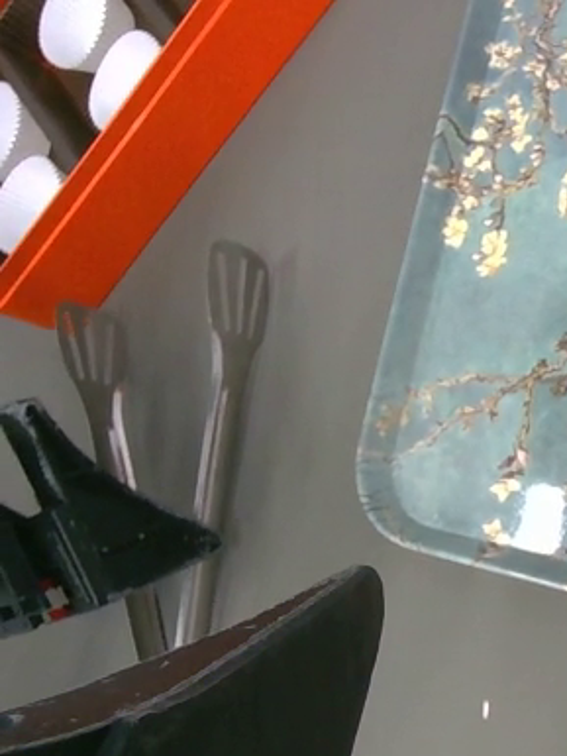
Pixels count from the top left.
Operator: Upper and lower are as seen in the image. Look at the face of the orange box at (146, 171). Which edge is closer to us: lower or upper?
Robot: upper
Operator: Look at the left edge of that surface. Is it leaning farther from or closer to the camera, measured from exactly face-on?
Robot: closer
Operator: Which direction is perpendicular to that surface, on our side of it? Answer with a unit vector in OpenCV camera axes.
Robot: (0.44, 0.64, -0.63)
